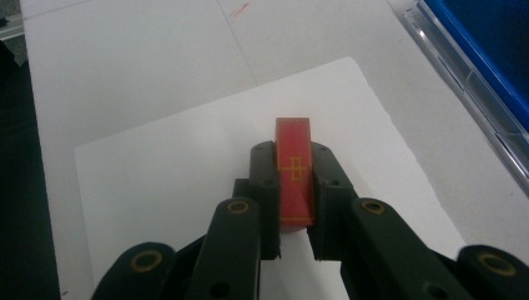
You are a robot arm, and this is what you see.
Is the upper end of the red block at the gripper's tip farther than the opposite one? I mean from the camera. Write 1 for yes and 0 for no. 1
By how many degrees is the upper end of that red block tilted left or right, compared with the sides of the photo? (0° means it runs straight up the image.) Left by 2 deg
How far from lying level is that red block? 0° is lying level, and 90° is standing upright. 4 deg
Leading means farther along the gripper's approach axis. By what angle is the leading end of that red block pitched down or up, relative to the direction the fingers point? Up by 49 deg
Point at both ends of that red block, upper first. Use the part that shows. 293,117 and 297,230
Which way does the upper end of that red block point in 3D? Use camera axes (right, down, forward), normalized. x=0.01, y=-0.92, z=0.39
